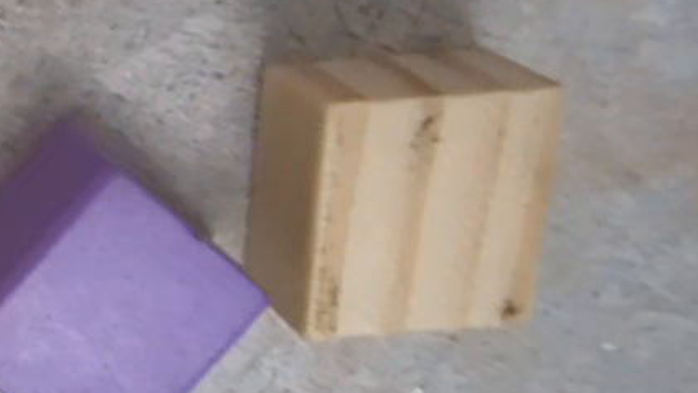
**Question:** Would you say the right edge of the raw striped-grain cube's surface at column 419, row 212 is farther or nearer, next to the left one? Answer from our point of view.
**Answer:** farther

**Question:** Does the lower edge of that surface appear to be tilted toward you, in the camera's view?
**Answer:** no

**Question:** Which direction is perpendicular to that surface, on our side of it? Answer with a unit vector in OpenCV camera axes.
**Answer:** (0.52, 0.40, -0.75)

